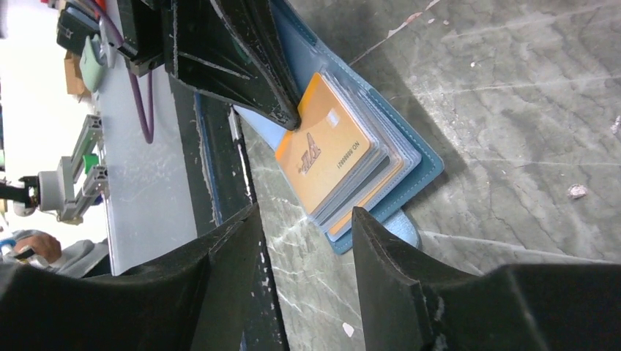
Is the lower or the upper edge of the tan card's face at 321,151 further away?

lower

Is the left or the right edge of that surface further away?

left

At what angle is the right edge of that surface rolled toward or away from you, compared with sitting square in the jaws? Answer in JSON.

{"direction": "toward", "degrees": 48}

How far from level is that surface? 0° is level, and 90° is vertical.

12 degrees

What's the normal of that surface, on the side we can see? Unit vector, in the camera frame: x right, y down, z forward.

x=-0.75, y=0.21, z=-0.62

